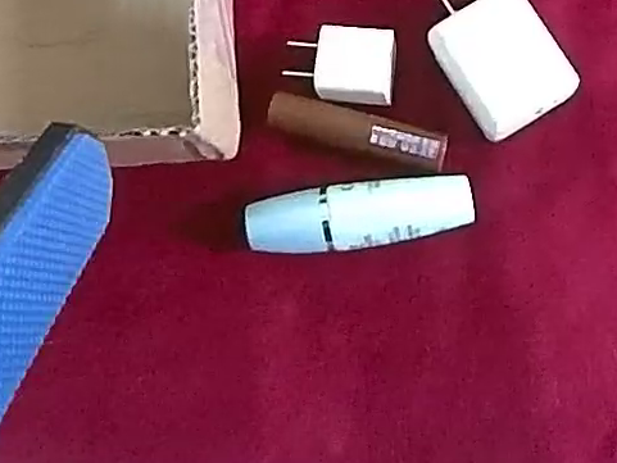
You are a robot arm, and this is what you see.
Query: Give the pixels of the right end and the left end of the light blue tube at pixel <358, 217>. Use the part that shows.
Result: <473, 199> and <242, 231>
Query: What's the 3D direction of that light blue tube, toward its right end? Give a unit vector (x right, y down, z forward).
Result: [0.98, -0.14, -0.16]
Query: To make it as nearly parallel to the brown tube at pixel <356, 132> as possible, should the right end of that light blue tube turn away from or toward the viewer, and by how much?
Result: turn it toward the viewer by 4°
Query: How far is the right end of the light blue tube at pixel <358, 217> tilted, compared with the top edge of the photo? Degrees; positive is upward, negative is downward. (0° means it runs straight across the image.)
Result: 8
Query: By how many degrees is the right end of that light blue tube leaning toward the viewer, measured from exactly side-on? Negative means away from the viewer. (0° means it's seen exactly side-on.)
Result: 6
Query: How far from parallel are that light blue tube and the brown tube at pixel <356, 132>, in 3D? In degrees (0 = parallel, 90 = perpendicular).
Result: 25°
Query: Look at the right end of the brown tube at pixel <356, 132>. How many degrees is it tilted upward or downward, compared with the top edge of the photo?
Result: down by 16°
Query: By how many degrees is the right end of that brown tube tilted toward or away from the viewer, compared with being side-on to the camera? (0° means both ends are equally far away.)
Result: toward by 11°
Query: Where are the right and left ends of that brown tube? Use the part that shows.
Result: <445, 156> and <269, 106>
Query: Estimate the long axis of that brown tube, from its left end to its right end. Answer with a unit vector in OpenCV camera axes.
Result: [0.93, 0.29, -0.21]
